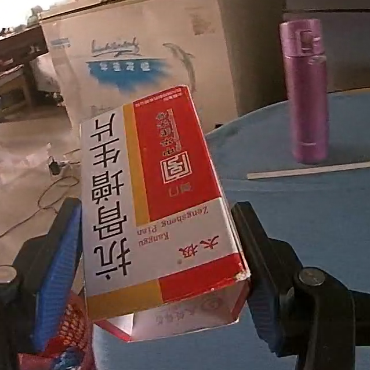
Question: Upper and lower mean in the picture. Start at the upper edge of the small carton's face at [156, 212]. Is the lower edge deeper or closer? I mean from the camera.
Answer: Closer

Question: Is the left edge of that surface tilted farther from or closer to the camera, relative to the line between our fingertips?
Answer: Farther from the camera

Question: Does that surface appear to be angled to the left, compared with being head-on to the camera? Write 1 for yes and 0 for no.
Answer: 1

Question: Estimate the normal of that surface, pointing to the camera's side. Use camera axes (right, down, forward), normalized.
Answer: [-0.29, -0.52, -0.81]

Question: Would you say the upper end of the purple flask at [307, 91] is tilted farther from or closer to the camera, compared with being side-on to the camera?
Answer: Closer to the camera

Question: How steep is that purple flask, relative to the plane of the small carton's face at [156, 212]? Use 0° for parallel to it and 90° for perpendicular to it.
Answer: 67 deg

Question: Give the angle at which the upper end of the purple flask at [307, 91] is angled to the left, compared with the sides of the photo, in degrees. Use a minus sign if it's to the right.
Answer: 4

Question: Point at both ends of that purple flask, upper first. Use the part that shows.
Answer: [300, 19] and [310, 163]

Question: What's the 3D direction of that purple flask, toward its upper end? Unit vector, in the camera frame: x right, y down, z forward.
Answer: [-0.18, -0.81, -0.56]

